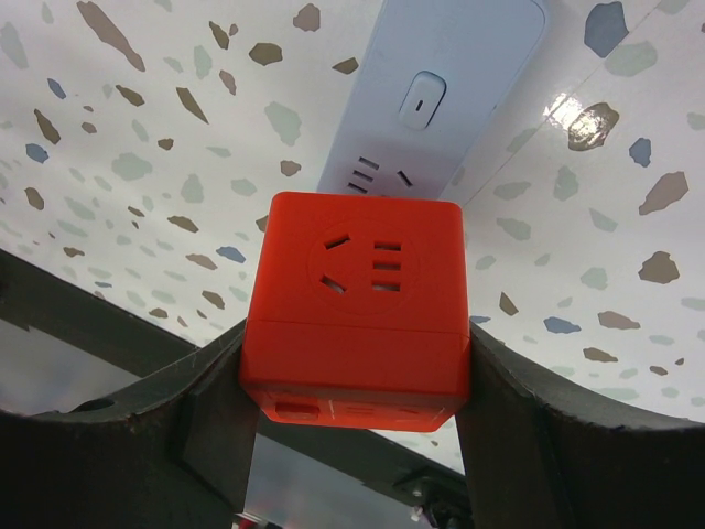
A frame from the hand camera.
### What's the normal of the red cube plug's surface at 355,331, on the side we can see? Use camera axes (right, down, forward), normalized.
[0.02, -0.44, -0.90]

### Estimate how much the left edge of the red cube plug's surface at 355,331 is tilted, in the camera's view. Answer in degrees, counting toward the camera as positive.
1

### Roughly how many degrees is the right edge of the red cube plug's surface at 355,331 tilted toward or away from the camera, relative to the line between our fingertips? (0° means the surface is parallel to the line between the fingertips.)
2 deg away

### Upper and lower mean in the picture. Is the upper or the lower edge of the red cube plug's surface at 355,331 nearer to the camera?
lower

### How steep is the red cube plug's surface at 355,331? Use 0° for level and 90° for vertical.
72 deg

